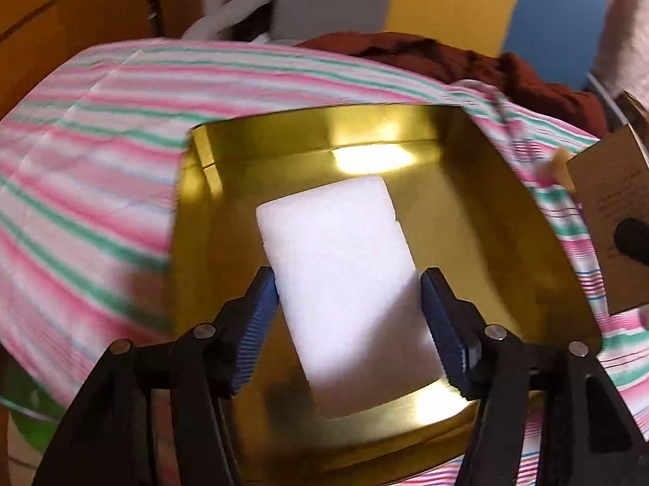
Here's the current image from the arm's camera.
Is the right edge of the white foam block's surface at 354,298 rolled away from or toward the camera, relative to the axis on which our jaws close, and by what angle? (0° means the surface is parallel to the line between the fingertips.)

Away by 4°

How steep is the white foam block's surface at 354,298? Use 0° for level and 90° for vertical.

22°

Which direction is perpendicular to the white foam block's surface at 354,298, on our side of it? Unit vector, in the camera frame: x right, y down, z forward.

x=0.01, y=-0.13, z=-0.99

